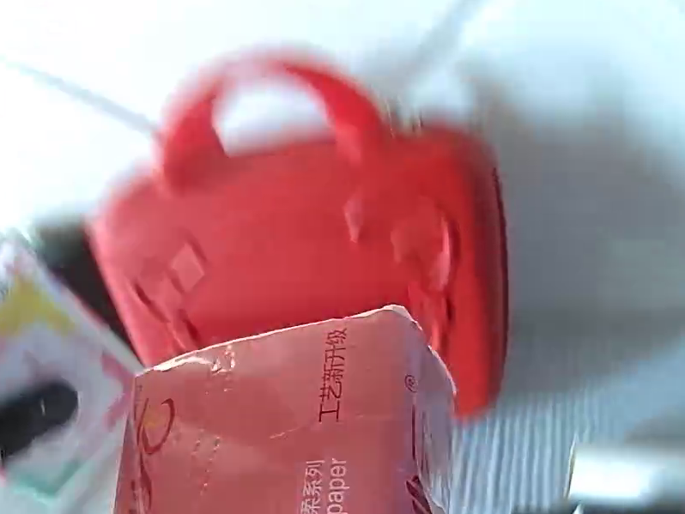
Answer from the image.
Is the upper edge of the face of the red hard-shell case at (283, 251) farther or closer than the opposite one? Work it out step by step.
Normal (right, down, forward): [-0.11, 0.41, -0.91]
Result: closer
